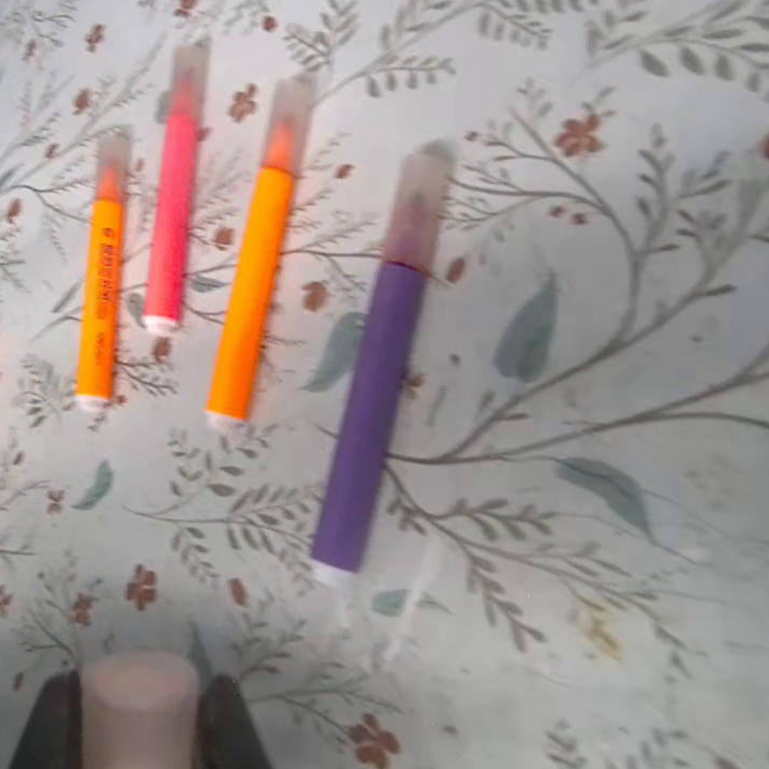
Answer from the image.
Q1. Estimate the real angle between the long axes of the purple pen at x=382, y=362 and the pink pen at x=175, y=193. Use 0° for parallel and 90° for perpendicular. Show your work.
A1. Ends: lower x=331, y=580; upper x=432, y=143
Axis, upper to lower (right, down, forward): (-0.24, 0.96, -0.14)
Other ends: upper x=192, y=44; lower x=159, y=334
Other axis, lower to upper: (0.04, -0.97, 0.23)
Result: 13°

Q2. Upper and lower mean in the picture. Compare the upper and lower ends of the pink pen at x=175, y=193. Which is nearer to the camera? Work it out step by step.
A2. Ends: upper x=192, y=44; lower x=159, y=334
Axis, lower to upper (right, down, forward): (0.04, -0.97, 0.23)
Result: Lower

